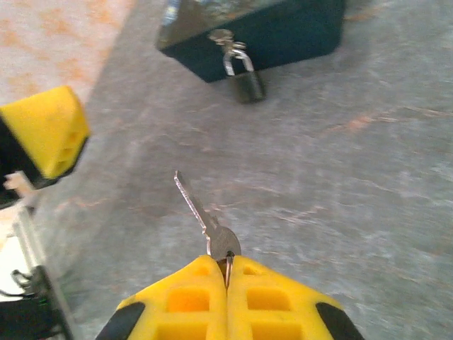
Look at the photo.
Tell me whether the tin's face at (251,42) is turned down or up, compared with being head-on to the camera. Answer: down
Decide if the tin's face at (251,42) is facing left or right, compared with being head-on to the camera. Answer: left
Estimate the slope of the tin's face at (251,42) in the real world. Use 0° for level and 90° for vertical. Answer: 88°
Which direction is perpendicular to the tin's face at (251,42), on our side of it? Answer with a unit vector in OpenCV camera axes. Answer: x=-0.16, y=0.97, z=-0.17
